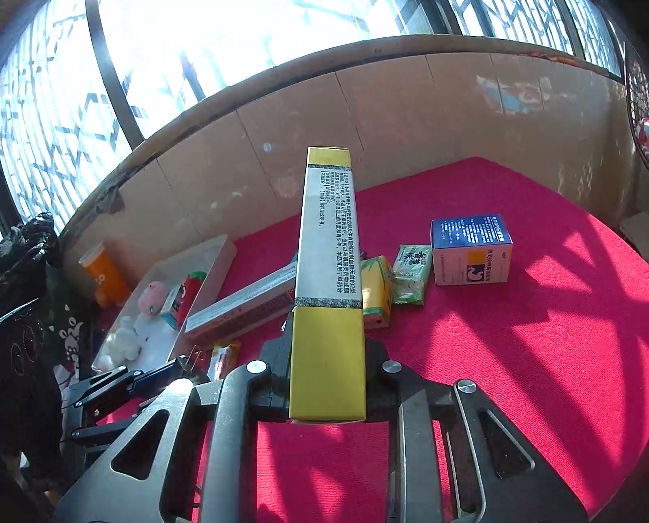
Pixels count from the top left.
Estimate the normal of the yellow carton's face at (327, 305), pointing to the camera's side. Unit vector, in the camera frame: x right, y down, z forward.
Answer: (0.02, -0.52, -0.86)
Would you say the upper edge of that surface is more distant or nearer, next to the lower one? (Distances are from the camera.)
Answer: more distant
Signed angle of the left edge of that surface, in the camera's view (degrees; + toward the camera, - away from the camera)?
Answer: 2
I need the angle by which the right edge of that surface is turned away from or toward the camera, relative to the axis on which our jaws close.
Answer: away by 1 degree
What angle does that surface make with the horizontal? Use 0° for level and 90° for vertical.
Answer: 31 degrees
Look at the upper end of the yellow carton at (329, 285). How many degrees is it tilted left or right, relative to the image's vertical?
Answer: 0 degrees
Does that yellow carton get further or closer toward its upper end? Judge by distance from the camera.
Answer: further
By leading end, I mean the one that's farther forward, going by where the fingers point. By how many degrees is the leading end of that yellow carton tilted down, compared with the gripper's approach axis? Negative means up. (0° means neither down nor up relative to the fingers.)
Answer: -44
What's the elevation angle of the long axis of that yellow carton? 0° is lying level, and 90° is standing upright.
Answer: 20 degrees
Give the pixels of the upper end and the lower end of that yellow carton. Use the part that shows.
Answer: (329, 147) and (327, 422)
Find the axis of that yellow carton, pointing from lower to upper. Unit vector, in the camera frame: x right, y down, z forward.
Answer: (0.02, -0.86, 0.52)
